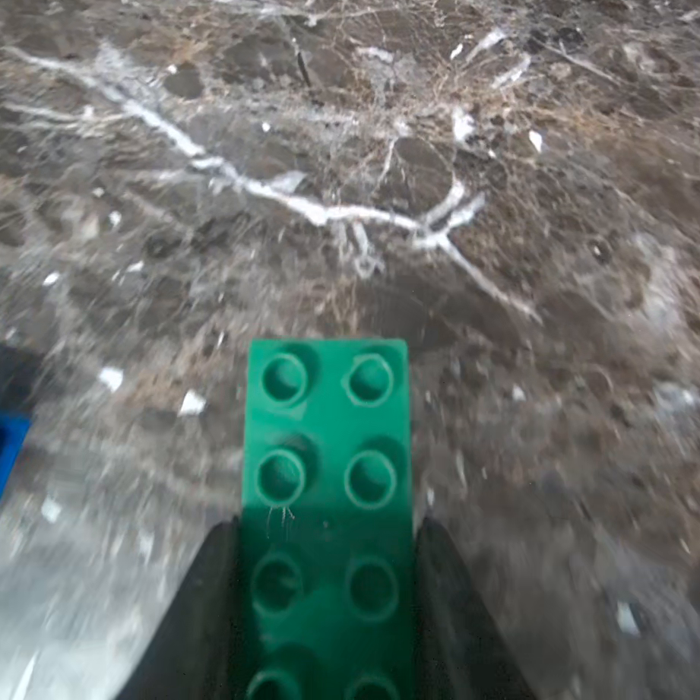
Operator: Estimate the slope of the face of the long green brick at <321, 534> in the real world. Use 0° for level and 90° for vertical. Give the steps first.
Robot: Normal (right, down, forward): x=0.05, y=-0.19, z=-0.98
Up: x=0.11, y=-0.17, z=-0.98
Result: 4°
